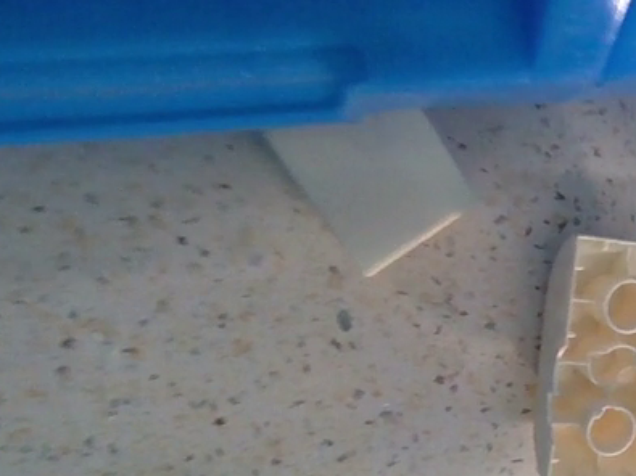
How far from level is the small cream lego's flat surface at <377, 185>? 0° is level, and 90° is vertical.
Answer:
2 degrees
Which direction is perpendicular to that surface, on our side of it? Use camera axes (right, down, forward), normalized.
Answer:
x=-0.08, y=0.02, z=-1.00
